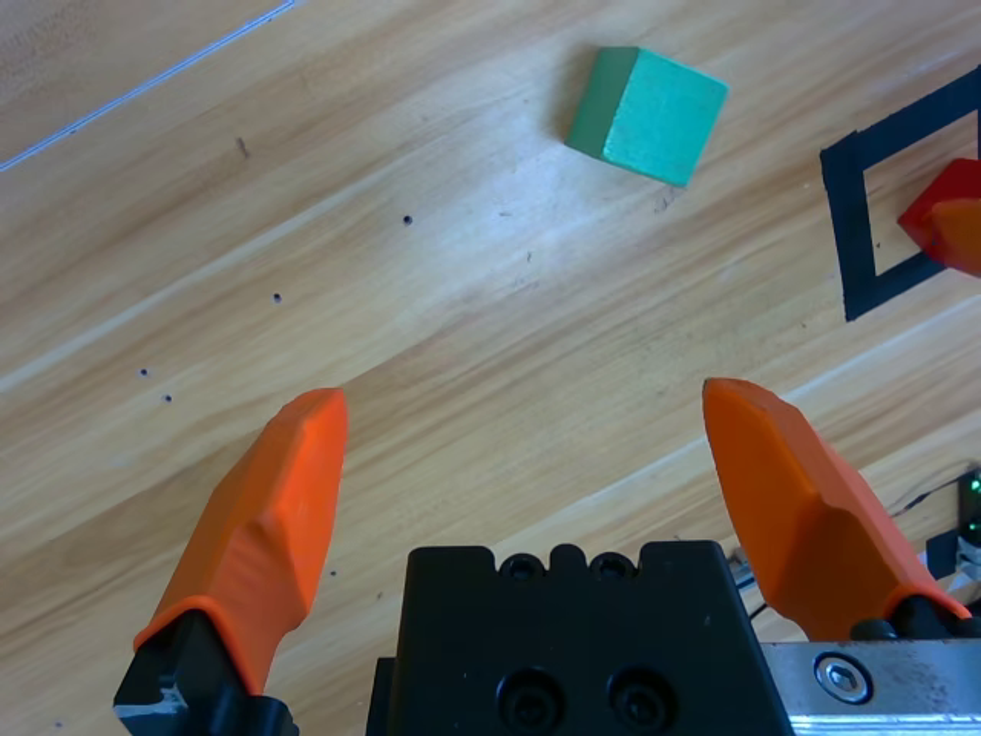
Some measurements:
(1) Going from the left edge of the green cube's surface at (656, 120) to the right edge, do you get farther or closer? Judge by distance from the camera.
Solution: farther
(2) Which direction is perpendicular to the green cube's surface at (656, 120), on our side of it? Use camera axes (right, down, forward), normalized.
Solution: x=0.21, y=0.45, z=-0.87
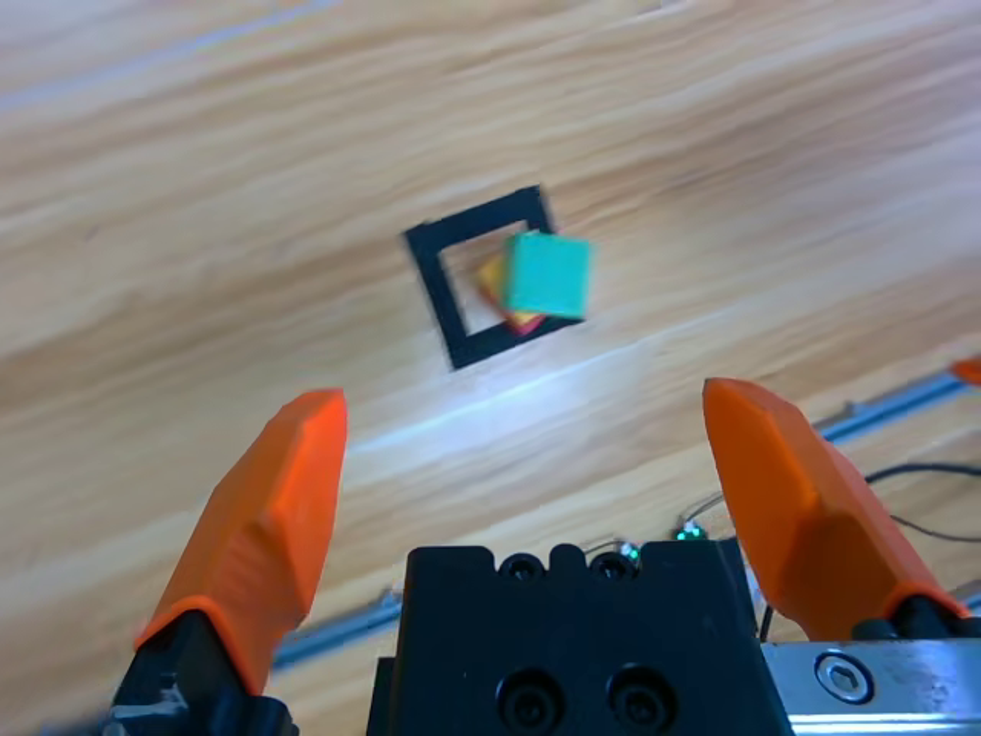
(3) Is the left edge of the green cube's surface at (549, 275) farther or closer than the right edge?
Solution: closer
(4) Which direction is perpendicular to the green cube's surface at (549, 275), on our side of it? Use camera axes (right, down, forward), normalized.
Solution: x=0.28, y=0.12, z=-0.95
